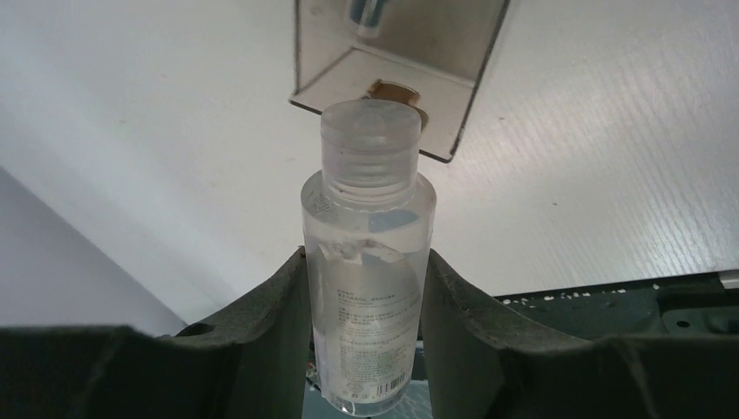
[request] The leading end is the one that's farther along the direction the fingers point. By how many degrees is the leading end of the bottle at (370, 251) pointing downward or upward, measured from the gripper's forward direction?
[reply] Upward by 65 degrees
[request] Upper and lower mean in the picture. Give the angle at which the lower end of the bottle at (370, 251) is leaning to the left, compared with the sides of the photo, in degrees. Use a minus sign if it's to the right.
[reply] 1
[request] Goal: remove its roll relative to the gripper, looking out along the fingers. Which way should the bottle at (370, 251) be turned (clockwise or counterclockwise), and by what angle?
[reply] Turn it counterclockwise by 1 degree
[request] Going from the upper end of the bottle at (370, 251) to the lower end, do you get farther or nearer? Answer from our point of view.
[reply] Farther
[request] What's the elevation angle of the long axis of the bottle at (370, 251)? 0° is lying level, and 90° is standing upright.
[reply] 16 degrees
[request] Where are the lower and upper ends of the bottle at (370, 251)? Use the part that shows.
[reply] (367, 416) and (372, 99)
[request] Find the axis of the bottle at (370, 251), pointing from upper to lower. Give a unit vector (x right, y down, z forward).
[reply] (-0.01, 0.90, 0.44)
